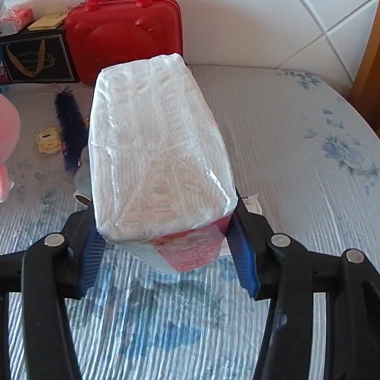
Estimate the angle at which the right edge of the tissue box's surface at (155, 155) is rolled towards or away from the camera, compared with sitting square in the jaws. towards the camera by 7 degrees
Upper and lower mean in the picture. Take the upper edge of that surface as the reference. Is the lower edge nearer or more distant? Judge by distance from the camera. nearer
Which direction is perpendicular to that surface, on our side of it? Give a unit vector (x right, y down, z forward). [-0.04, -0.42, -0.91]
